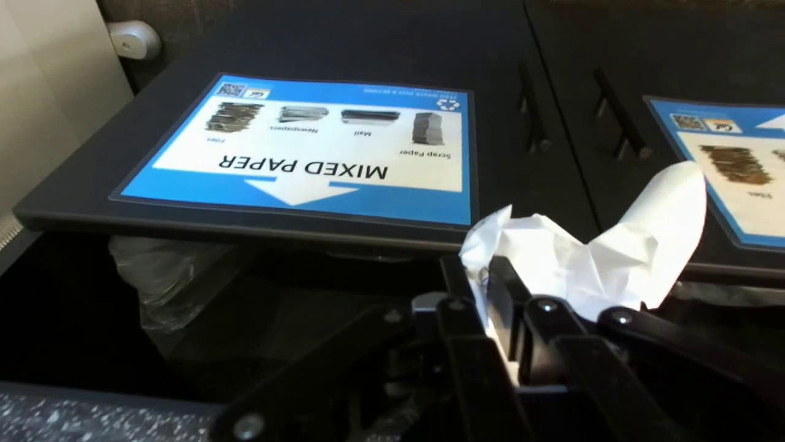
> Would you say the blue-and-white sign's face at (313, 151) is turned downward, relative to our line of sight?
no
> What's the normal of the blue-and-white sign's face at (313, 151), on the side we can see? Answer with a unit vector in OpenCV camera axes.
(0.02, -0.73, -0.68)
